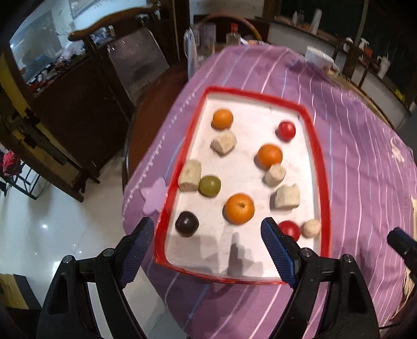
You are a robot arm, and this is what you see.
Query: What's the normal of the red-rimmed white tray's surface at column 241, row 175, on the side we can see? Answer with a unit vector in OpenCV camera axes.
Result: [-0.01, -0.48, -0.88]
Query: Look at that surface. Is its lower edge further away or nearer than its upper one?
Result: nearer
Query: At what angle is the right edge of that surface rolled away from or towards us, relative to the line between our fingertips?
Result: 1° towards us
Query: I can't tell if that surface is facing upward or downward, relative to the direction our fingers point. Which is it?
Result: upward
